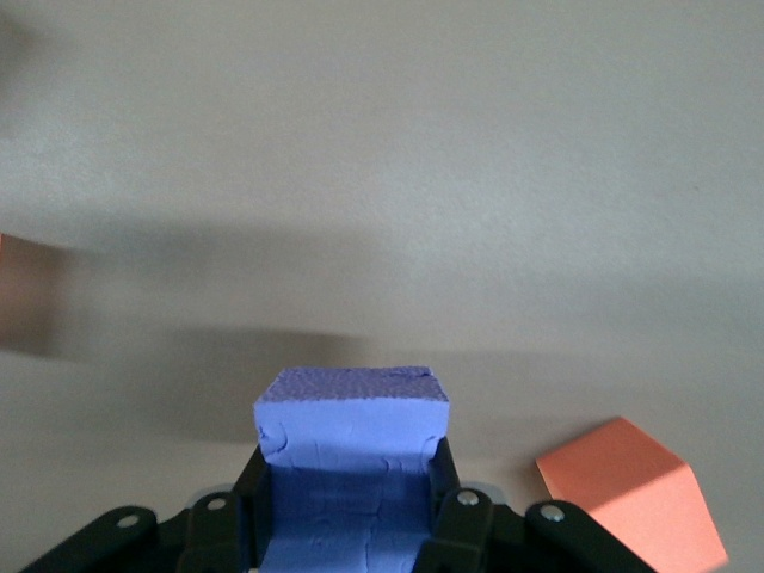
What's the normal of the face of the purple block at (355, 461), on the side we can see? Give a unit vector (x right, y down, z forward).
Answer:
[0.03, 0.06, -1.00]
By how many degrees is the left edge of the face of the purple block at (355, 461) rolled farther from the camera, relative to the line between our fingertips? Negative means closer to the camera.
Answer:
-2
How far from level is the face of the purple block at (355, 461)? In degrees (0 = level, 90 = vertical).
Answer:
4°
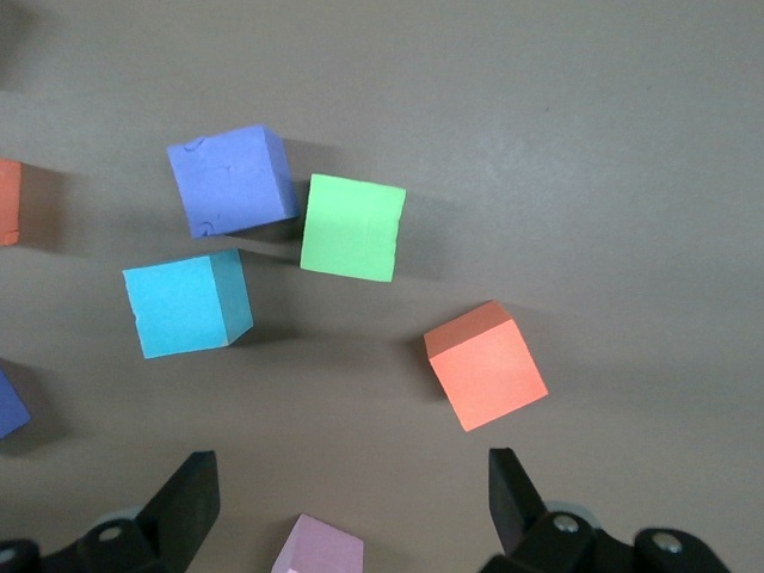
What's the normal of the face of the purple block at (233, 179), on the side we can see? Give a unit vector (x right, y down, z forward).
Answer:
[-0.02, 0.17, -0.99]
